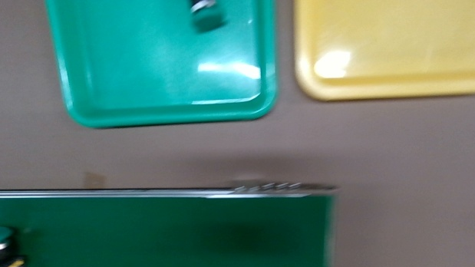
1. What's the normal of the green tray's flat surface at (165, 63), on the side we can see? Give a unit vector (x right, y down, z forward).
(-0.08, 0.07, -0.99)
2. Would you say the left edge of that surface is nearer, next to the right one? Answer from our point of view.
Nope
